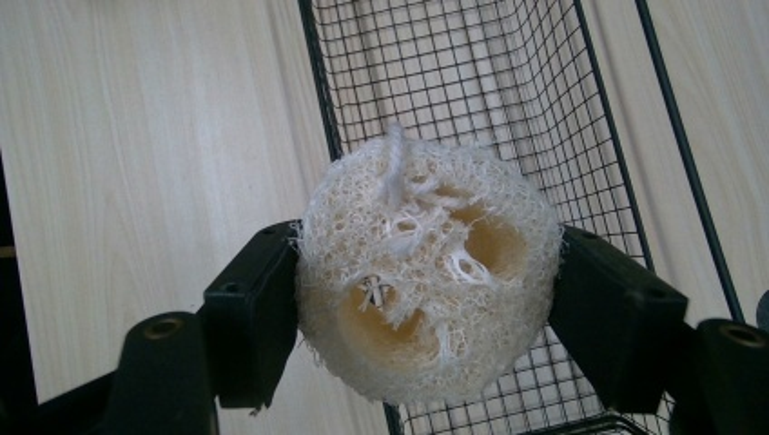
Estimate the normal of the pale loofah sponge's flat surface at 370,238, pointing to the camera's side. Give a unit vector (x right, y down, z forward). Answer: (0.02, 0.17, -0.98)
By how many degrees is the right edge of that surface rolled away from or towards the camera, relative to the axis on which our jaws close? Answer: away from the camera by 1°
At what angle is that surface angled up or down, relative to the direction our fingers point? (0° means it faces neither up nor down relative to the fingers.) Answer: up by 8°
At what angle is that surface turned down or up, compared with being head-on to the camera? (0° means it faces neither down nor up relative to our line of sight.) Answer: down by 13°
